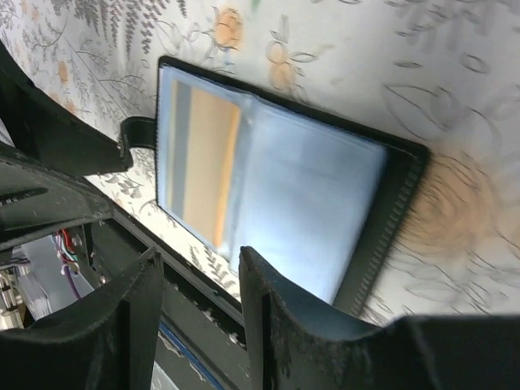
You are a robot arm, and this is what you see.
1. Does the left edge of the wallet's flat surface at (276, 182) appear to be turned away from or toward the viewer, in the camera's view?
away
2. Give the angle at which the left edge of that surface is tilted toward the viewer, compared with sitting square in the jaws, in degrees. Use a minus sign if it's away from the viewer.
-49
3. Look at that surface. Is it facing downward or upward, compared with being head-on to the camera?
down
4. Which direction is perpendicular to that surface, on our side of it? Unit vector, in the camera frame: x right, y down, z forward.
x=-0.66, y=0.28, z=-0.70
